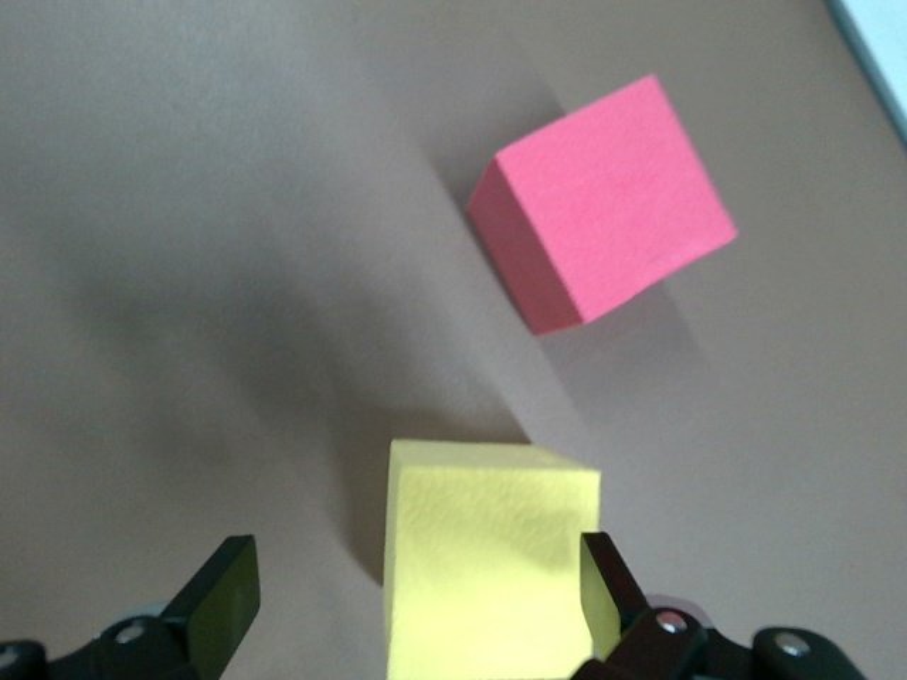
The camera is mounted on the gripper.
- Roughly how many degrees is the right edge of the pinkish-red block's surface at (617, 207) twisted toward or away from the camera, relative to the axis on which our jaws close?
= Away by 7 degrees
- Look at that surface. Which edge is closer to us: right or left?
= Left
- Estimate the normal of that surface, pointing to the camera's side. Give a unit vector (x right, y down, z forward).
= x=0.13, y=-0.06, z=-0.99
